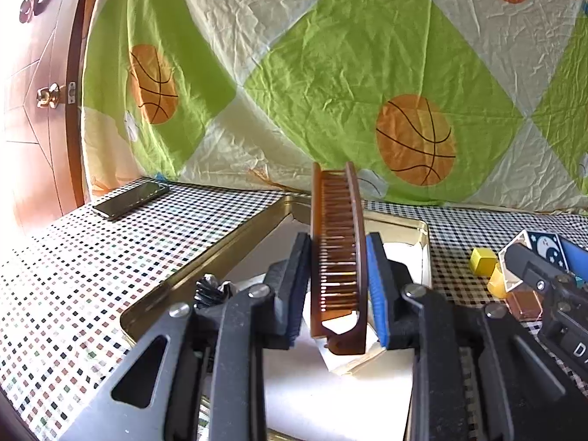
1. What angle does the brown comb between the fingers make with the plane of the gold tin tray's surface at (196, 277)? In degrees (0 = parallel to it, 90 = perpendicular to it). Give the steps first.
Ends: lower (339, 355); upper (337, 162)
Axis, upper to lower (right, down, forward): x=-0.07, y=0.91, z=-0.41
Other normal: x=0.91, y=0.18, z=-0.37
Result: 15°
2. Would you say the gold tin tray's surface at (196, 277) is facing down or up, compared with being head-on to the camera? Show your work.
Normal (right, down, forward): x=0.91, y=0.18, z=-0.37
Result: down
